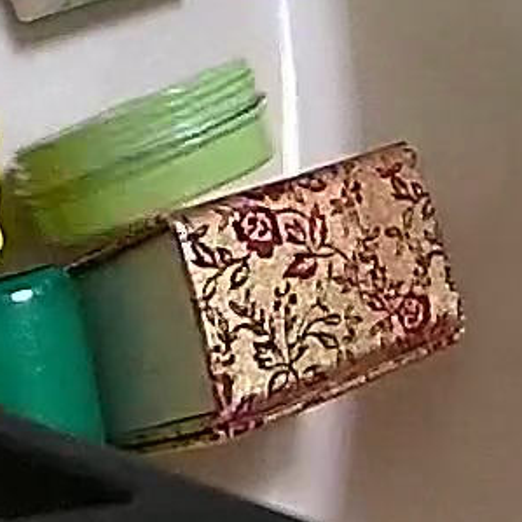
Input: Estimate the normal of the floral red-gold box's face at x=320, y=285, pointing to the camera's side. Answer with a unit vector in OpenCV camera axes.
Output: x=0.56, y=-0.23, z=-0.80
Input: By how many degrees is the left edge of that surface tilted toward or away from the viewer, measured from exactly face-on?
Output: 37 degrees toward the viewer
